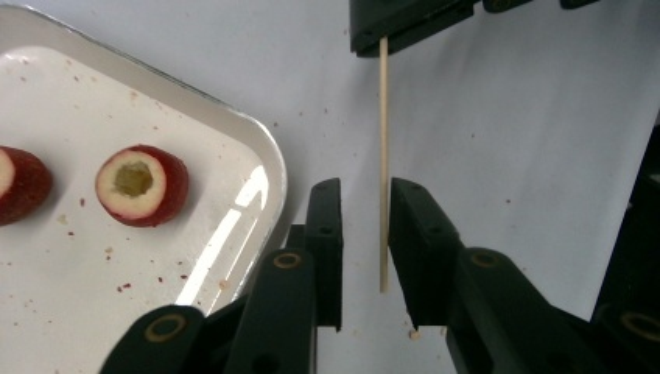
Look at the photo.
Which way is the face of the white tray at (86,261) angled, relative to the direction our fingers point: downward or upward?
up
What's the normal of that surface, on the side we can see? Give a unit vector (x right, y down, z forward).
[0.06, -0.13, -0.99]
